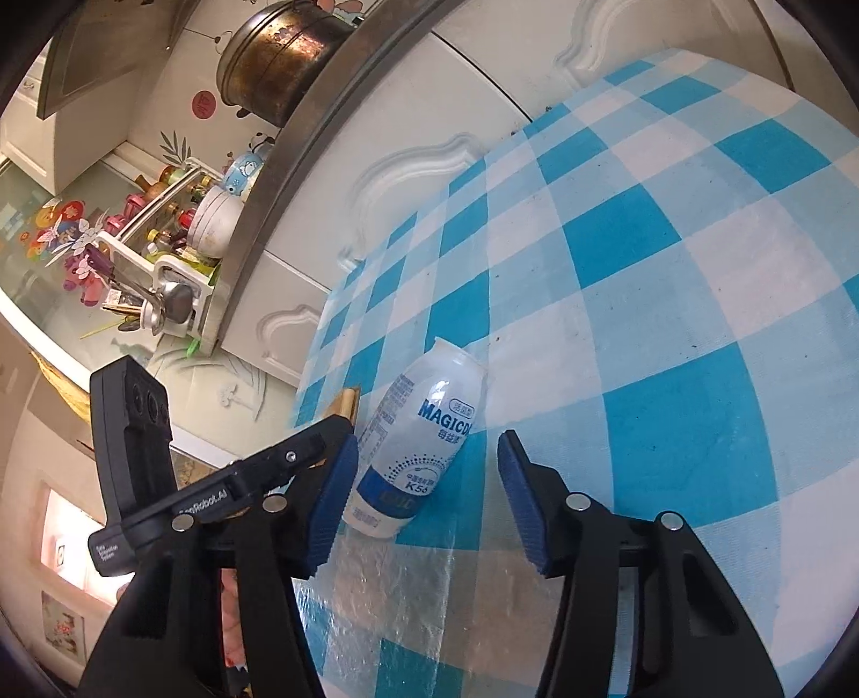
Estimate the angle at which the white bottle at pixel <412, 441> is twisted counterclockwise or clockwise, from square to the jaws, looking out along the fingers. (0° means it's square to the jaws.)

Clockwise by 27°.

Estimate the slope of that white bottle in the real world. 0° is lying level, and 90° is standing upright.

5°.

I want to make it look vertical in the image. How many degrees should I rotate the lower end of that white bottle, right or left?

Turn it right by 27°.

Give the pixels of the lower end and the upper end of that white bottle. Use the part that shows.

<364, 534> and <458, 346>

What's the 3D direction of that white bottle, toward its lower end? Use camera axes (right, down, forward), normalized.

(-0.44, 0.90, -0.04)

